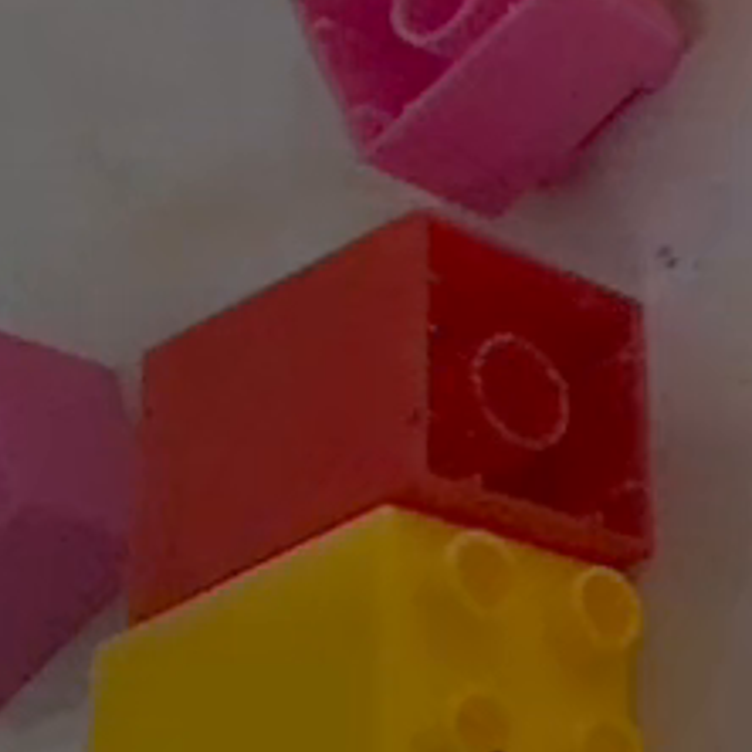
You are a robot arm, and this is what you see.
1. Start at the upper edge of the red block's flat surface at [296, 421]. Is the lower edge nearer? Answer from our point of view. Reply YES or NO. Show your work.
Normal (right, down, forward): [-0.73, -0.31, -0.61]
Result: YES
